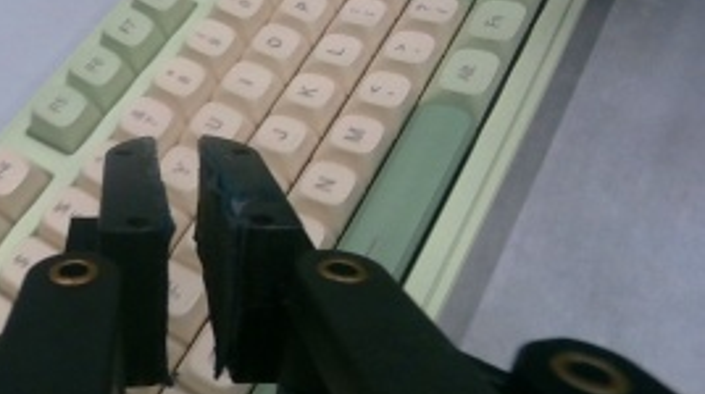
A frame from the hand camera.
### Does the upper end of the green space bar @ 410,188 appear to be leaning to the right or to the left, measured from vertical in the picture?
right

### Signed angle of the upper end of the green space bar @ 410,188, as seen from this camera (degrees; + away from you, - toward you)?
38

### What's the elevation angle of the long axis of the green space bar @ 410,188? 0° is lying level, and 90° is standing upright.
1°

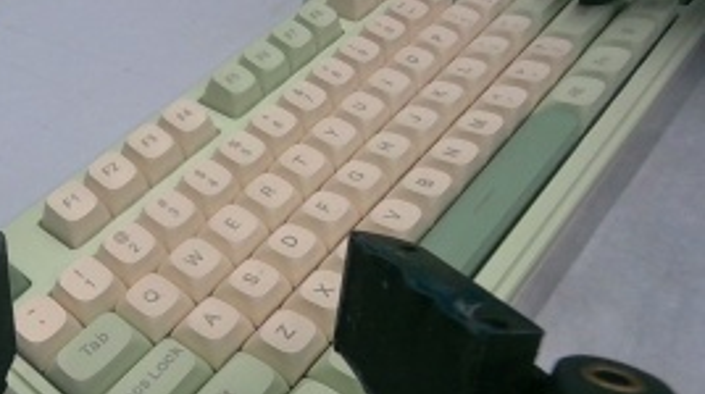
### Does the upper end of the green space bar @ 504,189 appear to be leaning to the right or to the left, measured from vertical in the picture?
right

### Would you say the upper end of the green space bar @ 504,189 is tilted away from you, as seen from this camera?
yes

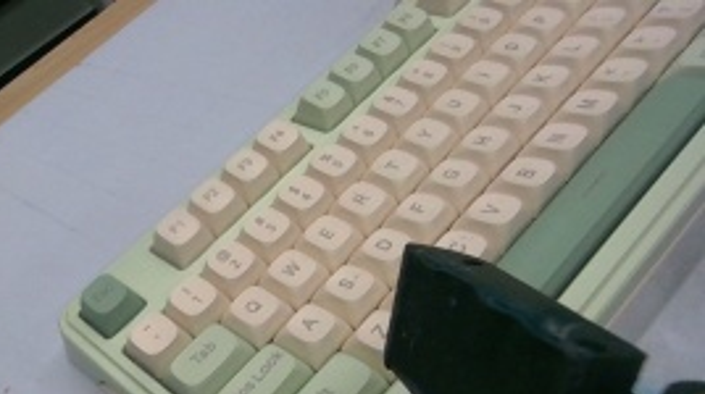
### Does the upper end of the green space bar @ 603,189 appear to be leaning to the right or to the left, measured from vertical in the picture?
right

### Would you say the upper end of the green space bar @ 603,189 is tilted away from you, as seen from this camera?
yes

